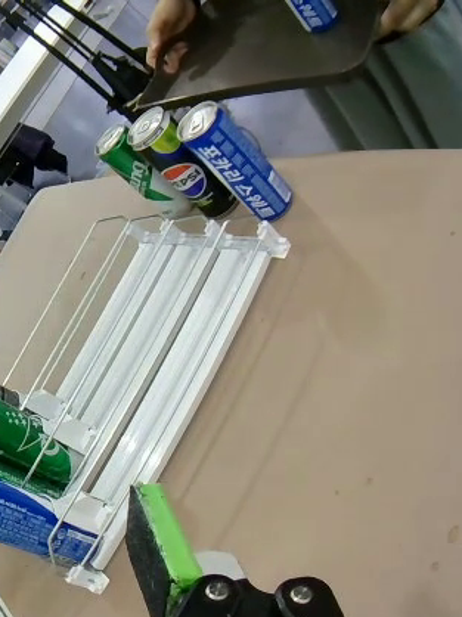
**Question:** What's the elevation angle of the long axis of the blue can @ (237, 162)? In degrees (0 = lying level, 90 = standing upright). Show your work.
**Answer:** Ends: upper (188, 112); lower (283, 214)
Axis, lower to upper (right, down, forward): [-0.58, -0.54, -0.61]
Up: [-0.55, -0.50, -0.67]
Result: 86 deg.

